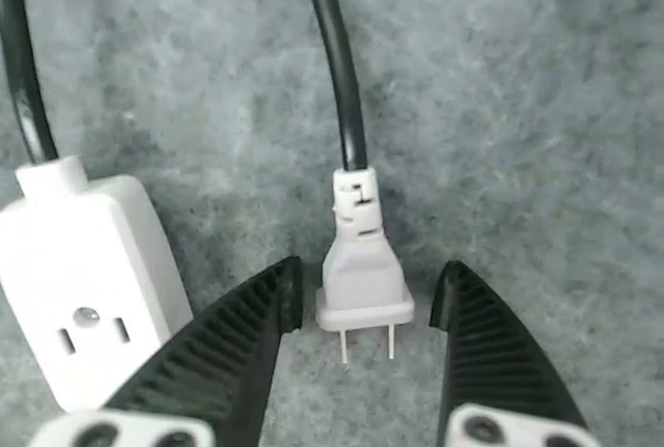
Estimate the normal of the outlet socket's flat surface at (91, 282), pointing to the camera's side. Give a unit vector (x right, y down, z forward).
[0.00, 0.27, -0.96]
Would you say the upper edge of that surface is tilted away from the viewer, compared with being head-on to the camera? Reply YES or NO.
NO
